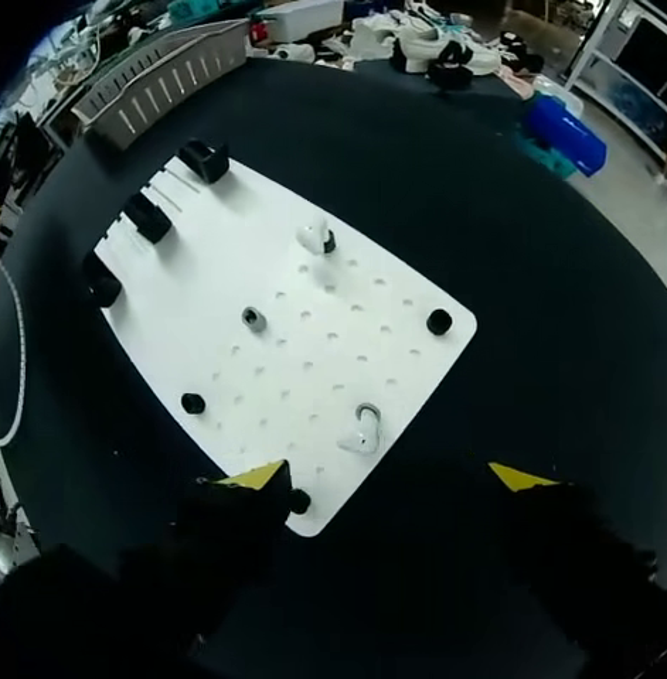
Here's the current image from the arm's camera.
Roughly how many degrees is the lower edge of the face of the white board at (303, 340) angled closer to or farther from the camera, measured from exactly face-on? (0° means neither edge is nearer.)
13° closer to the camera
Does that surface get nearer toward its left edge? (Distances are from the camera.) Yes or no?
no
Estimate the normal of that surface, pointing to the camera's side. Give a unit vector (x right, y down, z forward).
(-0.11, -0.22, -0.97)
